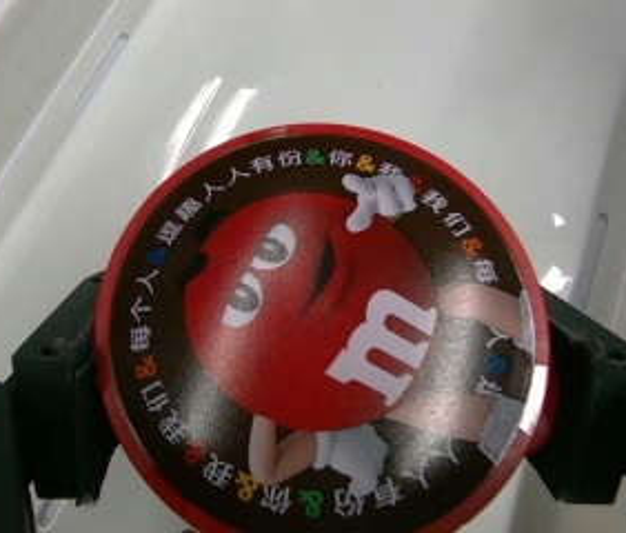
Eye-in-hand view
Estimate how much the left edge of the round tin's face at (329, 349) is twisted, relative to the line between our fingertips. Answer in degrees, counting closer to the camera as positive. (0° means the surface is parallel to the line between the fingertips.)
-2

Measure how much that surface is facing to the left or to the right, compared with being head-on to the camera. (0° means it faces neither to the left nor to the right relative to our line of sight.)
6 degrees right

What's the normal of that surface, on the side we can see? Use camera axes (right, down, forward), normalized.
[0.07, -0.30, -0.95]

